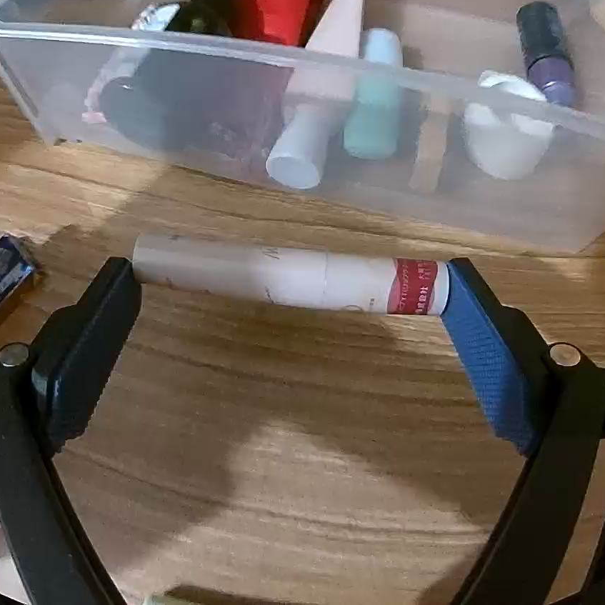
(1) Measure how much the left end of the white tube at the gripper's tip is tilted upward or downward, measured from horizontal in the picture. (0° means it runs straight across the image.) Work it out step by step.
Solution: Ends: left (132, 253); right (451, 291)
Result: upward by 7°
